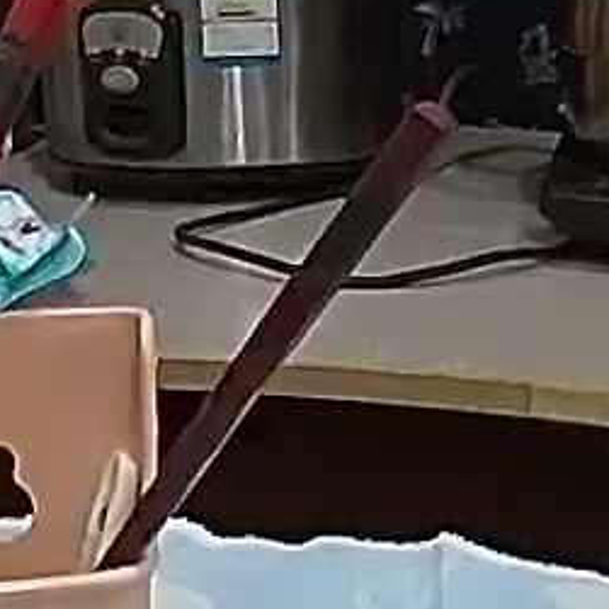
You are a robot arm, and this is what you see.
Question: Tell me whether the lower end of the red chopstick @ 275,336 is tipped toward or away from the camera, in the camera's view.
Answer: Away

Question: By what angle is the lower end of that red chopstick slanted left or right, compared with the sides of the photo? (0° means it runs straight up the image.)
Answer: Left by 35 deg

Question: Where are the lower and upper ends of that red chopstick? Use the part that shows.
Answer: 111,576 and 444,103

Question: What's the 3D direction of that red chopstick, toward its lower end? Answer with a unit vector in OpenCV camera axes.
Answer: x=-0.50, y=0.73, z=0.46

